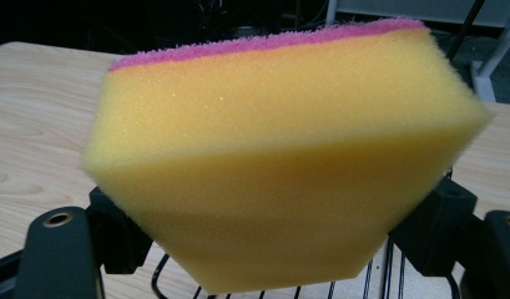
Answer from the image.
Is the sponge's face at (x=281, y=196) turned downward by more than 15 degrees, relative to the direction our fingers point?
Yes.
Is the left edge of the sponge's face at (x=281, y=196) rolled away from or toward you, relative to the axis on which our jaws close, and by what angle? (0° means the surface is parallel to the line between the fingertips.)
Toward me by 4 degrees.
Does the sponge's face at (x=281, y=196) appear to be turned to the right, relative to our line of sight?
Yes.
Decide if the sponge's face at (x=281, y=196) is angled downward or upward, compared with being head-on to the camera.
Downward.
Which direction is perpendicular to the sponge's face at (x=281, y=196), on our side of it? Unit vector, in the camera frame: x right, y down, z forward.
(0.09, 0.77, -0.63)
